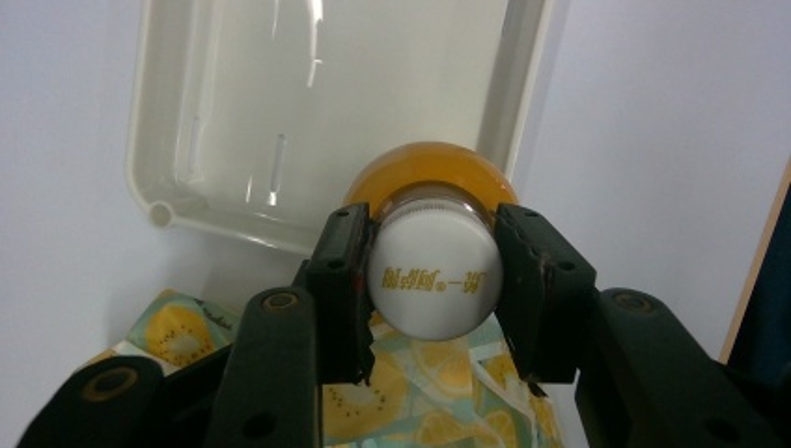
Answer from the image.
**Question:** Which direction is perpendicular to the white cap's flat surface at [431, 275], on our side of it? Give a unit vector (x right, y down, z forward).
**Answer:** (-0.05, 0.15, -0.99)

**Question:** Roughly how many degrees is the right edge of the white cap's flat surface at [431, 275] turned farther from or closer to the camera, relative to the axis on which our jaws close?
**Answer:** 3° closer to the camera

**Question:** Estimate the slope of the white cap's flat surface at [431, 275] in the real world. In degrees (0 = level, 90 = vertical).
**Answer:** 2°

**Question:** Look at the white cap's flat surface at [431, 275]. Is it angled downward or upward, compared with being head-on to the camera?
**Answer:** downward

